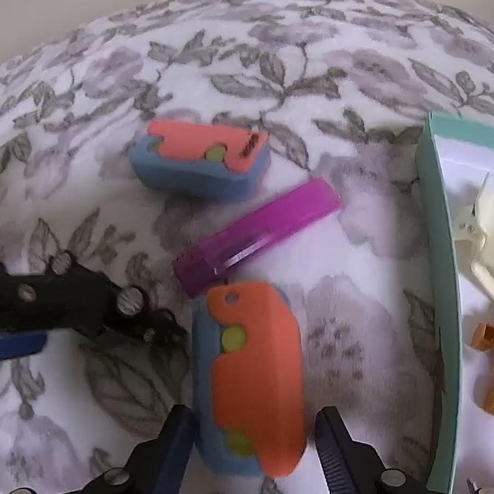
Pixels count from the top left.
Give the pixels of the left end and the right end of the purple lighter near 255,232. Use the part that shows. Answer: 178,280 and 334,188
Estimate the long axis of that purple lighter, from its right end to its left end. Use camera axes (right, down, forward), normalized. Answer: x=-0.86, y=0.52, z=-0.04
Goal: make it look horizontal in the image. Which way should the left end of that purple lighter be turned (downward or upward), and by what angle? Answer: Turn it upward by 30 deg.
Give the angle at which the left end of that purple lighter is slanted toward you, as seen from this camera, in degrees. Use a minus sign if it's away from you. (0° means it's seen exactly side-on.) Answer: 5
